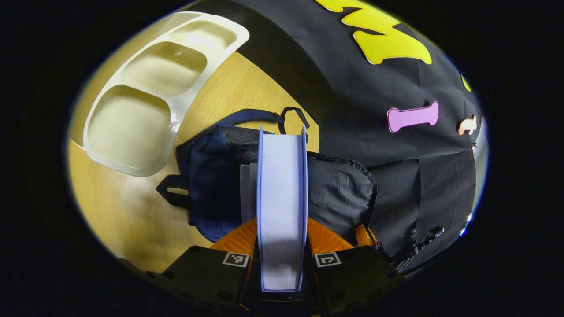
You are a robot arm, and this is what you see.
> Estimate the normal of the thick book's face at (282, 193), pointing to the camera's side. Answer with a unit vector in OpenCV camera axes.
(0.02, -0.18, -0.98)
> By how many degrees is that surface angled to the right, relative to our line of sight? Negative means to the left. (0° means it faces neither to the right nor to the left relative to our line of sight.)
2
